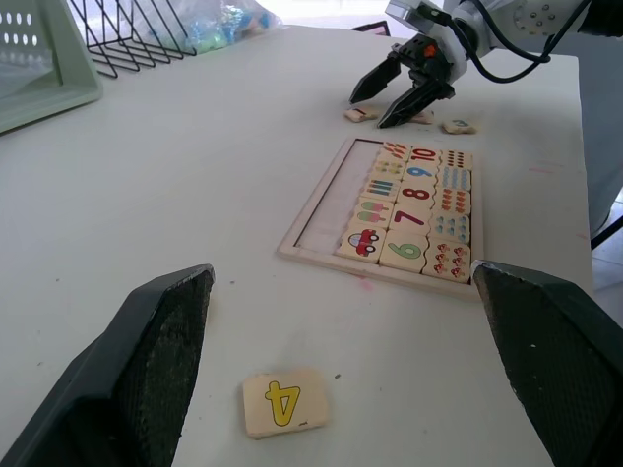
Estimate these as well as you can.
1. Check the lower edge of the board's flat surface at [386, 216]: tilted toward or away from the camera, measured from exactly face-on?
toward
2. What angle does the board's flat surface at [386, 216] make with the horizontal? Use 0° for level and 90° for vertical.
1°
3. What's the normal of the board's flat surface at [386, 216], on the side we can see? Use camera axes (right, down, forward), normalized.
[0.02, -0.79, -0.61]
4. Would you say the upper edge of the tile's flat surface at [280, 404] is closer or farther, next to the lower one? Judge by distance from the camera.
farther
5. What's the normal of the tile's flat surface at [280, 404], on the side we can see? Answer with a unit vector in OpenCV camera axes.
[0.03, -0.81, -0.58]
